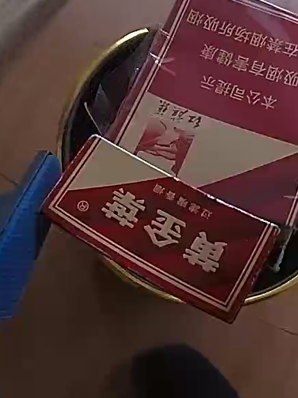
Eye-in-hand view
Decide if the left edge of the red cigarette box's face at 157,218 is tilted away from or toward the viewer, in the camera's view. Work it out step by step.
Normal (right, down, forward): (-0.18, -0.21, -0.96)
Result: Away from the viewer.
